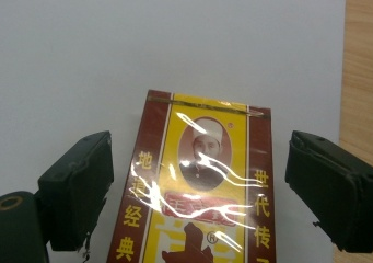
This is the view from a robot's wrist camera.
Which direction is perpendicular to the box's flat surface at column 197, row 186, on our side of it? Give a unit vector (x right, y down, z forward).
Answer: x=0.10, y=-0.45, z=-0.89
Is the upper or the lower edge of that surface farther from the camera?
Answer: upper
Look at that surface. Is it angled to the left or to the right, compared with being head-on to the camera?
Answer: right
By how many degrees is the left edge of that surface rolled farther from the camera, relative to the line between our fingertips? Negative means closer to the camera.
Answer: -3
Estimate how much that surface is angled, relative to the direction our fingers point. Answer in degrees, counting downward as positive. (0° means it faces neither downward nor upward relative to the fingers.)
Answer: -45
